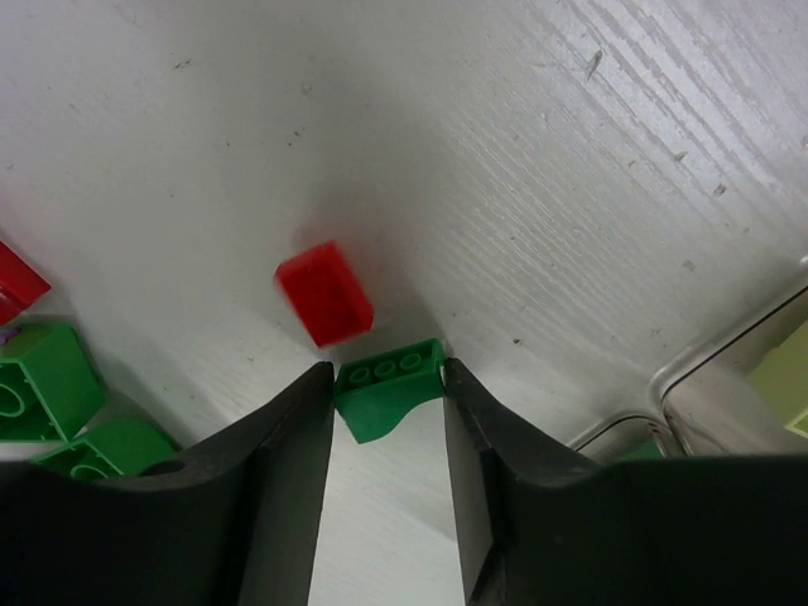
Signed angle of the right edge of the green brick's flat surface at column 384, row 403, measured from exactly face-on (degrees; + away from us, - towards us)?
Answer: -4
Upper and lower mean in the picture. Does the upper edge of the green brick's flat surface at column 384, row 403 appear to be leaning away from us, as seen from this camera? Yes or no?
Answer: No.
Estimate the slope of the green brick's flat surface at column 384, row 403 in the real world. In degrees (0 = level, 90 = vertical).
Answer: 4 degrees.
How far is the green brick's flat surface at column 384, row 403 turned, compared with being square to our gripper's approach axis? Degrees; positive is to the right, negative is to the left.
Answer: -1
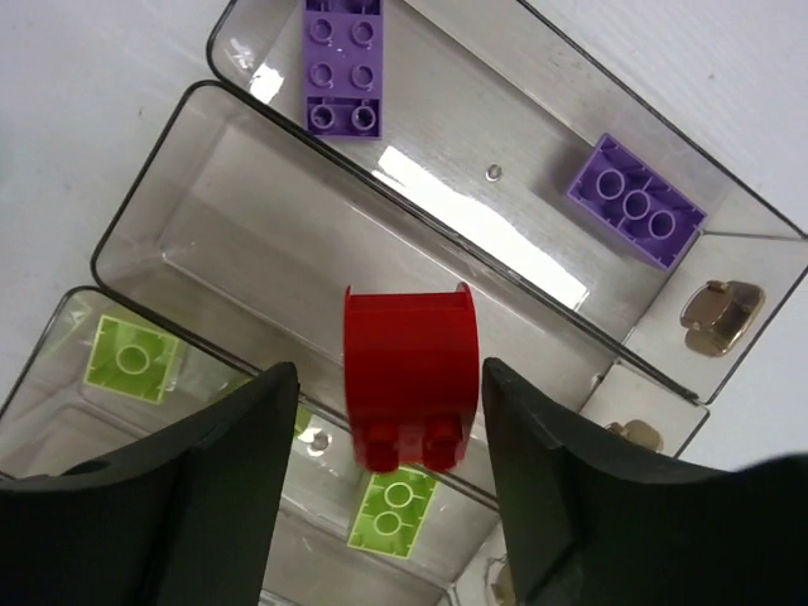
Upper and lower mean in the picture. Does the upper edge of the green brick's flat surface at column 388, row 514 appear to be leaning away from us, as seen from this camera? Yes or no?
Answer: No.
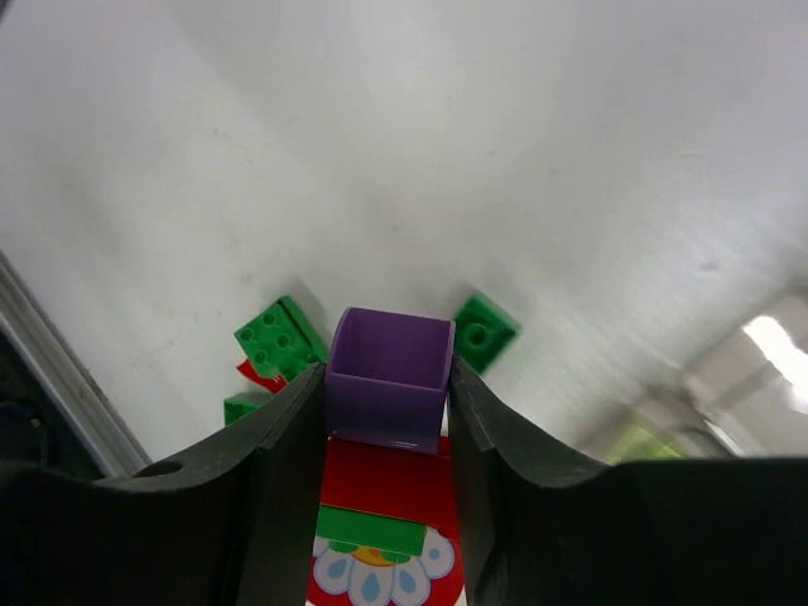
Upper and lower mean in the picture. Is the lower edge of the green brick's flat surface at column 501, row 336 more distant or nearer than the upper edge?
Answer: More distant.
